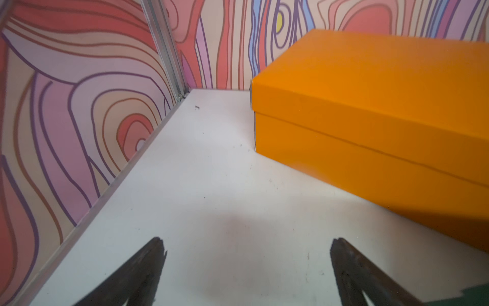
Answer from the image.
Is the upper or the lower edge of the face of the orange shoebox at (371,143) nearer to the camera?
the upper edge
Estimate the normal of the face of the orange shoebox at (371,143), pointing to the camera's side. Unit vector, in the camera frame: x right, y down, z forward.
(-0.54, 0.63, -0.56)
